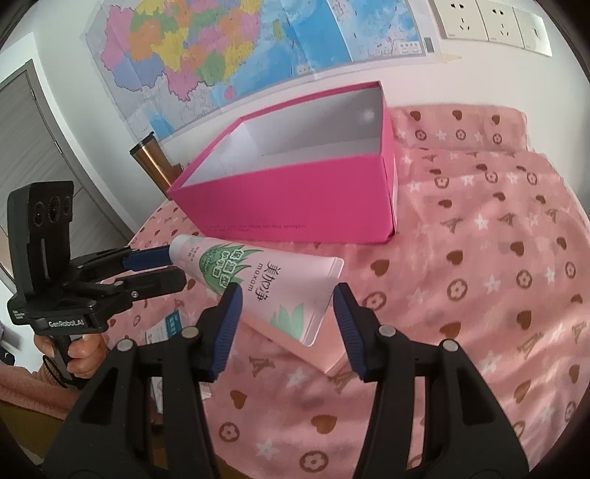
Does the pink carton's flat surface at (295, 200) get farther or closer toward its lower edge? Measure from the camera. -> farther
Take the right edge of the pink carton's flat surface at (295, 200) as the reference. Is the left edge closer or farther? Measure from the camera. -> farther
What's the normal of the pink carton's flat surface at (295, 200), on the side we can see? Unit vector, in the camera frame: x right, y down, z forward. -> (-0.32, 0.78, -0.53)
